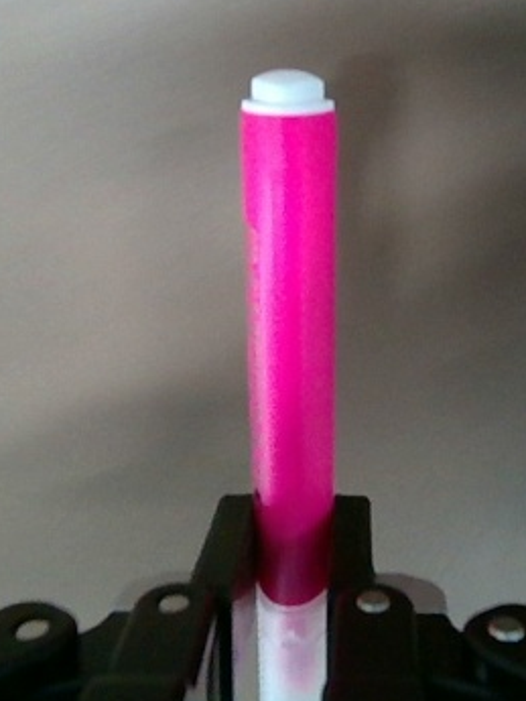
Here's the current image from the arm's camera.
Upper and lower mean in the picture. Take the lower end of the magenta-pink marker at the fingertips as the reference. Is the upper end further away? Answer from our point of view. no
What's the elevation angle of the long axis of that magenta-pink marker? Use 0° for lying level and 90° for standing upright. 5 degrees
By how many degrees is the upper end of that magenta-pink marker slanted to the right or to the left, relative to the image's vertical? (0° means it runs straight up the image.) left by 1 degree
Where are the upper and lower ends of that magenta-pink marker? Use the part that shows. <289, 72> and <295, 602>
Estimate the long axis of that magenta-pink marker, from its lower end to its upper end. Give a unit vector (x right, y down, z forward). [-0.03, -0.90, -0.43]
